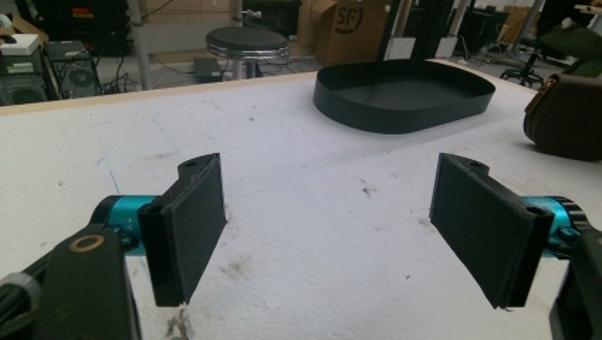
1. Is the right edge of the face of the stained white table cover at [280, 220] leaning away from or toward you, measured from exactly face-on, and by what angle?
Away from me by 6°.
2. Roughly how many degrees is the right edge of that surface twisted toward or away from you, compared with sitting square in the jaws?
Away from me by 6°.
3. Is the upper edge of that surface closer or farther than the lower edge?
Farther.
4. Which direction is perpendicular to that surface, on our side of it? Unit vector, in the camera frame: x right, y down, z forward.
[0.11, -0.81, -0.57]
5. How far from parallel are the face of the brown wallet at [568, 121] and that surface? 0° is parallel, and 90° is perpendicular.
90°.
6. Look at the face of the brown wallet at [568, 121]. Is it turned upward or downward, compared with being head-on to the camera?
Downward.
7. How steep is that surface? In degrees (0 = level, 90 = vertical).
90°.
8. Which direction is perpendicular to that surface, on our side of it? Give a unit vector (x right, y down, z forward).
[-0.27, 0.53, -0.81]
